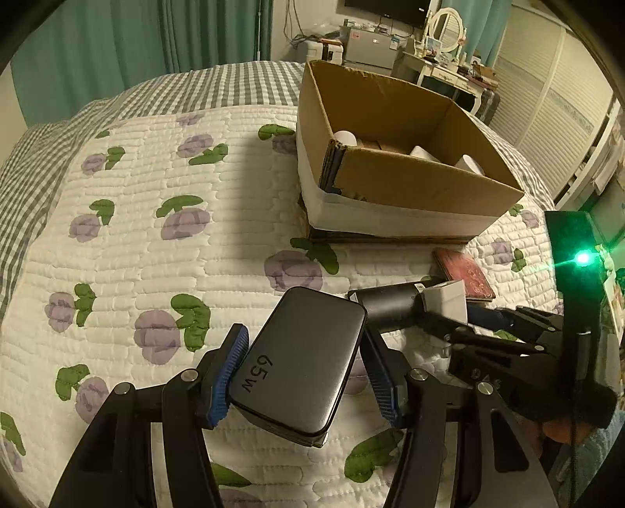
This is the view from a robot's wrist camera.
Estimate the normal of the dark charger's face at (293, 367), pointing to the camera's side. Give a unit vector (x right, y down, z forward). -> (0.02, -0.74, -0.67)
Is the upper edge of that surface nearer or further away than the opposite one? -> further away
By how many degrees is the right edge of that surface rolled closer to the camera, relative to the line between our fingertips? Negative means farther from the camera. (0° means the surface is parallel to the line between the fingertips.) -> 1
